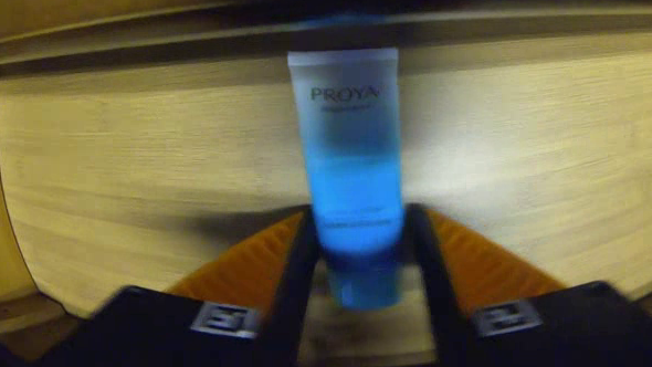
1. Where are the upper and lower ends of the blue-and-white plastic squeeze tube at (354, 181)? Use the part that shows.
(343, 48) and (368, 311)
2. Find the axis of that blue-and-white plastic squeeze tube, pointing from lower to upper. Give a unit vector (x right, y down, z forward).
[-0.09, -0.90, -0.42]
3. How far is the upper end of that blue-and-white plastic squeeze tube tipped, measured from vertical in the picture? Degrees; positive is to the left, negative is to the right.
5
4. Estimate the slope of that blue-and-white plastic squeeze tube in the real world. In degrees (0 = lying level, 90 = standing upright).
14°
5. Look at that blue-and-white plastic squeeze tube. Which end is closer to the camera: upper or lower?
upper
